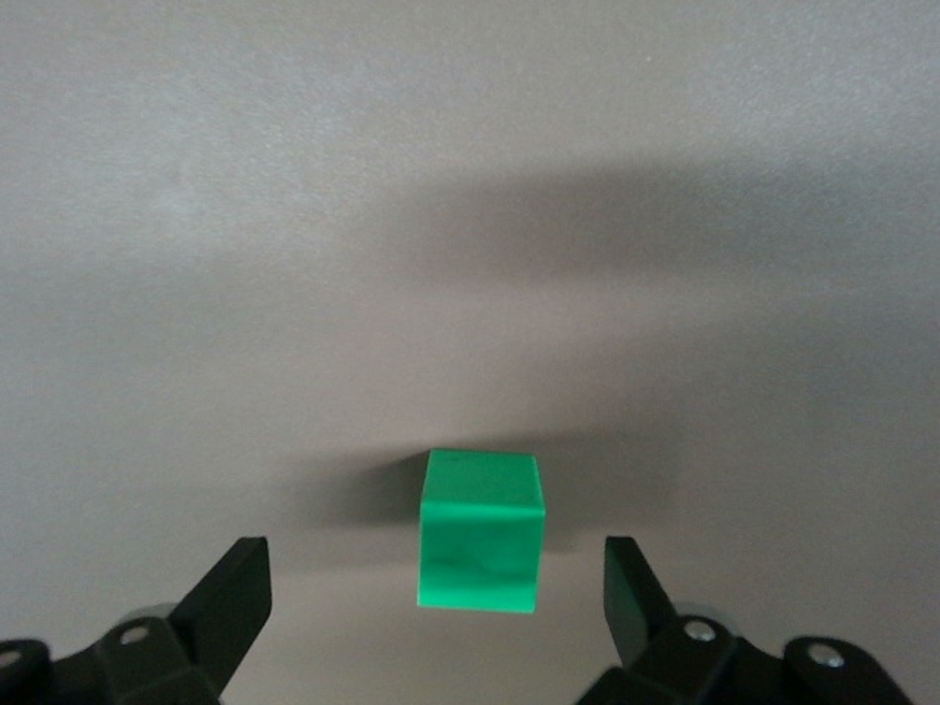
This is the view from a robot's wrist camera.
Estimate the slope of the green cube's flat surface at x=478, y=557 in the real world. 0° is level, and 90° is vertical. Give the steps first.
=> Normal (right, down, forward): x=-0.02, y=0.20, z=-0.98
Up: x=-0.04, y=0.25, z=-0.97
Result: 3°
